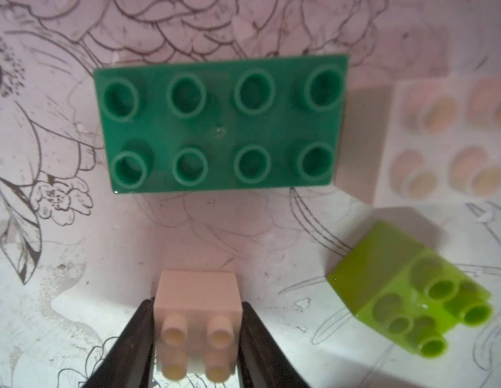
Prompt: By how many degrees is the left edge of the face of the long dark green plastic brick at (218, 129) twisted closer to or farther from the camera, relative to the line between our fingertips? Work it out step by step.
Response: Normal (right, down, forward): x=0.20, y=0.33, z=-0.92
Line between the fingertips: x=0.97, y=-0.01, z=0.23
Result: Farther by 1°.

